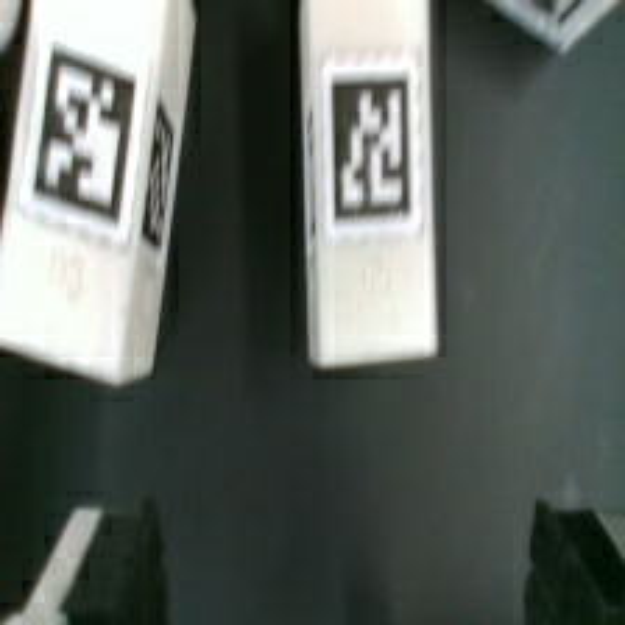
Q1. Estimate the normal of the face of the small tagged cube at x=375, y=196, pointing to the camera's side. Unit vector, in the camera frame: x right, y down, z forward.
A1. (0.06, -0.04, -1.00)

